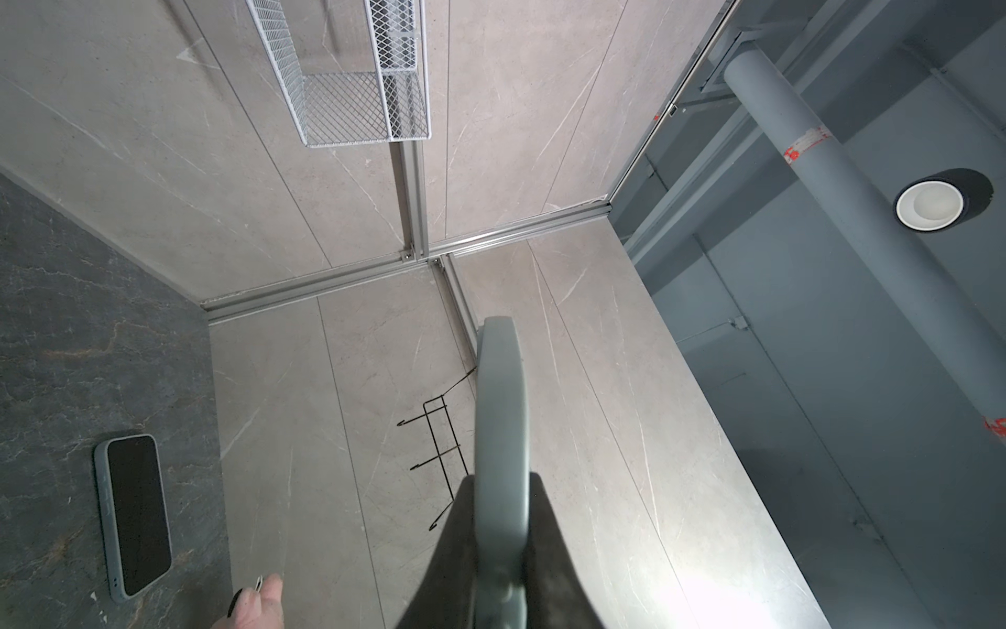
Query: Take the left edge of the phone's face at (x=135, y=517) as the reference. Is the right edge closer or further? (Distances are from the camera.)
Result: further
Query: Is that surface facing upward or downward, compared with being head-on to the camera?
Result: upward
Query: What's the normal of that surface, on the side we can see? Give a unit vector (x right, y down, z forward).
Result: (0.93, -0.30, 0.23)
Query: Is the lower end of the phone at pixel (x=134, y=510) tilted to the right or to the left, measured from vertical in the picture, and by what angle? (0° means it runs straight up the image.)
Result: to the right by 9°
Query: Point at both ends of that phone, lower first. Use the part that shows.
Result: (x=146, y=590) and (x=123, y=436)
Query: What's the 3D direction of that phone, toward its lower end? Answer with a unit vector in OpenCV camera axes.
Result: (0.33, 0.94, -0.11)
